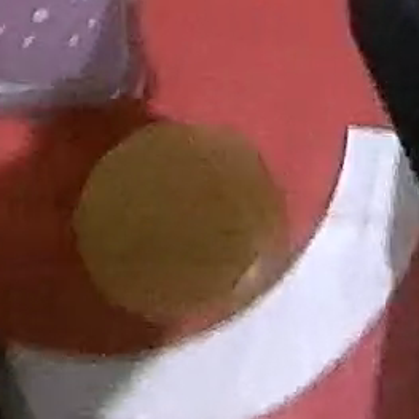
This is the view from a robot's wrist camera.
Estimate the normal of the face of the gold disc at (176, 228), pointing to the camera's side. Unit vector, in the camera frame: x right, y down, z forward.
x=0.04, y=-0.04, z=-1.00
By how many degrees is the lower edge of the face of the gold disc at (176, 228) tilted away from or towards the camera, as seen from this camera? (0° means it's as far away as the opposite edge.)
towards the camera by 1 deg
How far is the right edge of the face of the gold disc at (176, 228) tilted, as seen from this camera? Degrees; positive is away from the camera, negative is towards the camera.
0
